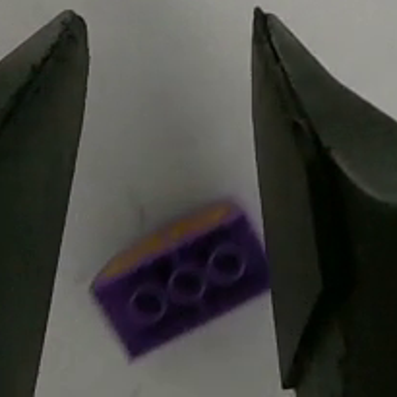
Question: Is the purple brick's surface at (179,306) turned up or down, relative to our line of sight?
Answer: Down

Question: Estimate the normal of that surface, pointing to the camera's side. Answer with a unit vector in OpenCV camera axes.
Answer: x=-0.01, y=0.38, z=-0.93

